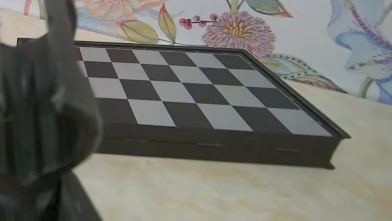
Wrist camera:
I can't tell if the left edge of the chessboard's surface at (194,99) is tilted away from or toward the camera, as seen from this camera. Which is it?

toward

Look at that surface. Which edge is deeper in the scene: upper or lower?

upper

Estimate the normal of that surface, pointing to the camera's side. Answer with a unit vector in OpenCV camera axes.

[0.30, -0.79, -0.54]

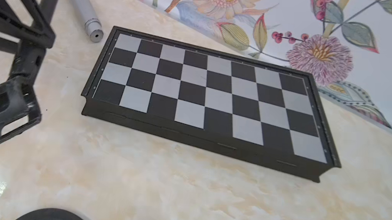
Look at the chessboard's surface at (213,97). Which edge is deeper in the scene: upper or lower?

upper

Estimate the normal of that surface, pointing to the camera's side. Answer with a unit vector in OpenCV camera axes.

[0.31, -0.63, -0.71]

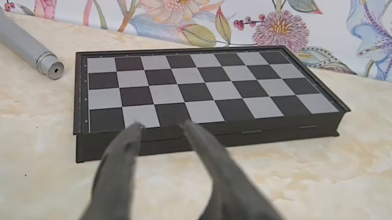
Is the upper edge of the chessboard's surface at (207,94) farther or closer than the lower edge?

farther

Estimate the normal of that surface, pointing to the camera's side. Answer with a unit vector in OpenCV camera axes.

[0.14, -0.79, -0.60]

